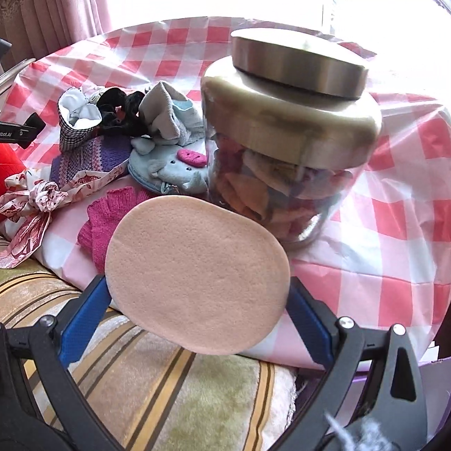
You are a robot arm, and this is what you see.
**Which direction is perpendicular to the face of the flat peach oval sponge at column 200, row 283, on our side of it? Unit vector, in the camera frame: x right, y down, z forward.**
(0.08, -0.13, -0.99)

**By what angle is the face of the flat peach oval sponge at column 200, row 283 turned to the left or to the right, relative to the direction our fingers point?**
to the left by 3 degrees

